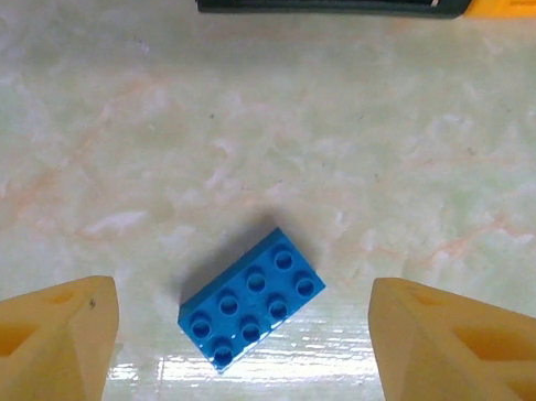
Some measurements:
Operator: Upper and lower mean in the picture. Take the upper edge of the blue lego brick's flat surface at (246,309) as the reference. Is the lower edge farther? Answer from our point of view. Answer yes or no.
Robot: Yes.
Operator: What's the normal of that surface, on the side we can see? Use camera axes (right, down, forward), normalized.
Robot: [0.13, 0.10, -0.99]
